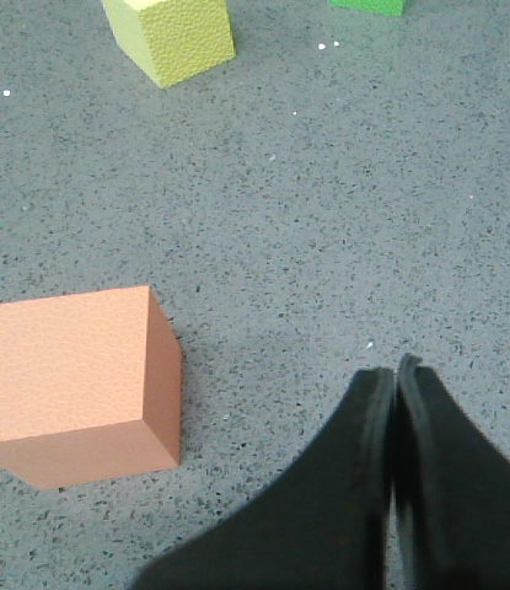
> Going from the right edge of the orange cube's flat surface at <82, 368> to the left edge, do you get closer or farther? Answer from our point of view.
farther
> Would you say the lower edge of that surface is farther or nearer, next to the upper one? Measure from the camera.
nearer
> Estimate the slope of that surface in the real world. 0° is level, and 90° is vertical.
2°
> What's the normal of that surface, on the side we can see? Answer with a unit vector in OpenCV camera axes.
(-0.09, -0.54, -0.84)
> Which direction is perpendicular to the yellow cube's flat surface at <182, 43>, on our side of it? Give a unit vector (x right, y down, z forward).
(0.56, 0.67, -0.49)
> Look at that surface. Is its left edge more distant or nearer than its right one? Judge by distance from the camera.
nearer
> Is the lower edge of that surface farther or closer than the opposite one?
farther
